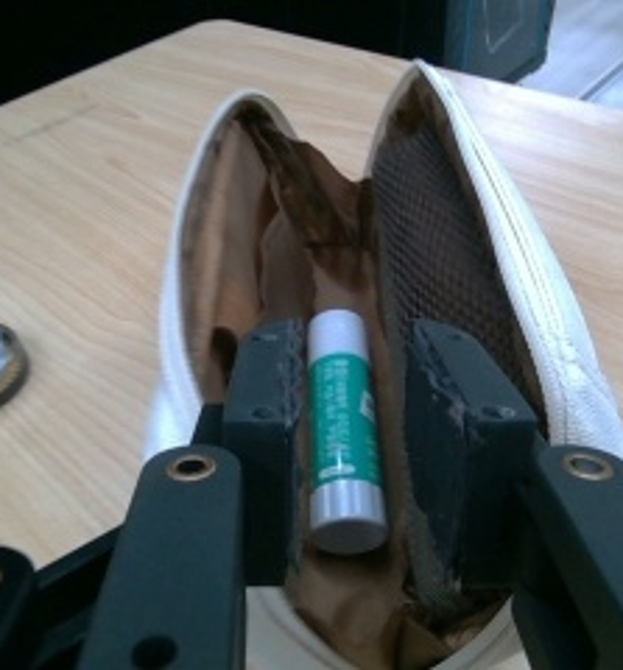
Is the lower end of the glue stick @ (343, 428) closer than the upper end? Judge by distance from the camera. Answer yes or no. yes
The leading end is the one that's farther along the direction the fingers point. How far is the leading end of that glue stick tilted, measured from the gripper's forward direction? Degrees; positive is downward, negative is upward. -27
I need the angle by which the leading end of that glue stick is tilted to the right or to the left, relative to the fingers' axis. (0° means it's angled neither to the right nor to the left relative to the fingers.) 0°
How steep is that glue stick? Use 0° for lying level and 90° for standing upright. 0°
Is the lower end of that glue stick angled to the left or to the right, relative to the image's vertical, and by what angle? to the right by 4°
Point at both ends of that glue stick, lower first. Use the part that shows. (350, 554) and (335, 310)
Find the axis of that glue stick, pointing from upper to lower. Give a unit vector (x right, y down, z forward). [0.01, 0.70, -0.71]
